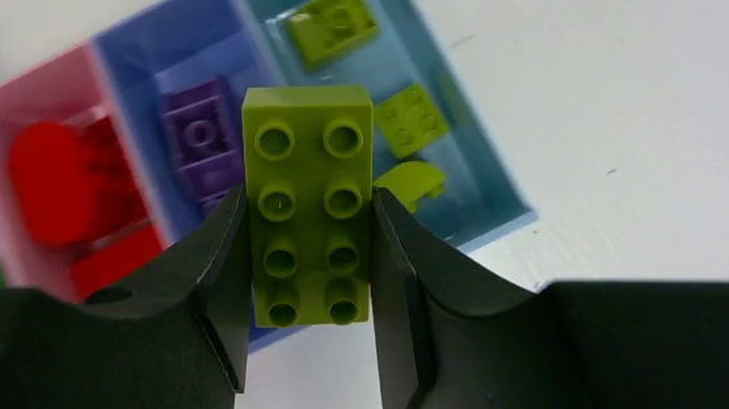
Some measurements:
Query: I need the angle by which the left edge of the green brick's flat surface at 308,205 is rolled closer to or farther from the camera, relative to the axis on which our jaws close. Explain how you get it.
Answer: Normal (right, down, forward): [0.13, 0.42, -0.90]
Line between the fingertips: [1.00, -0.01, 0.09]
Result: Closer by 3°
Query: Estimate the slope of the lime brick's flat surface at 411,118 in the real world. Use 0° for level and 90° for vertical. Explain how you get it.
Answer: Normal (right, down, forward): [-0.01, -0.03, -1.00]
Up: [-0.03, -0.02, -1.00]
Result: 1°
